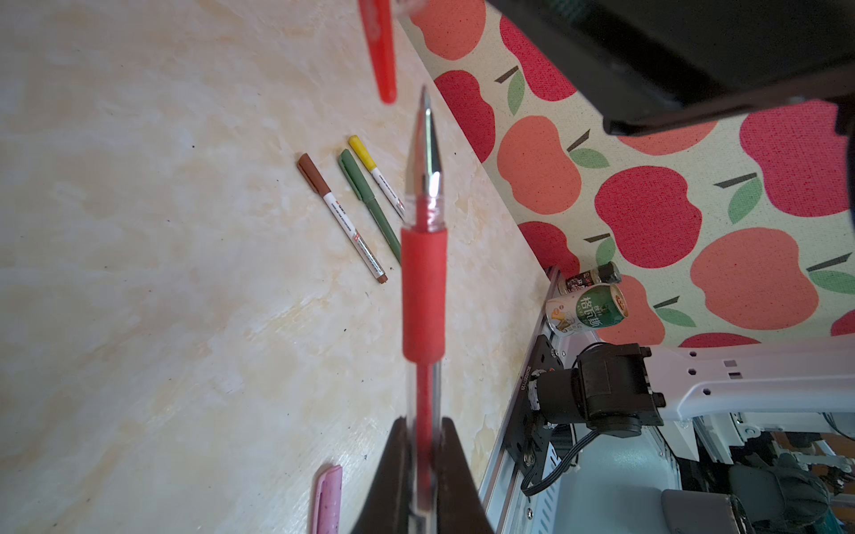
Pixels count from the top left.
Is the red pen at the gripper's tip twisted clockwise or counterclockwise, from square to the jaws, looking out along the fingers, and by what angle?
0°.

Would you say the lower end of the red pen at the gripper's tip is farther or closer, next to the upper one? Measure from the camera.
Farther.

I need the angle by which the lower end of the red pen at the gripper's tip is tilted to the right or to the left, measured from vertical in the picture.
0°.

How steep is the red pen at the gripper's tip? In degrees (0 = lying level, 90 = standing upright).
30°.

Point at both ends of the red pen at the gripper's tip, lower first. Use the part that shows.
(424, 522) and (424, 86)

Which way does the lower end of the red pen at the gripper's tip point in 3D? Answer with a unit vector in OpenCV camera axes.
(0.00, 0.96, 0.26)

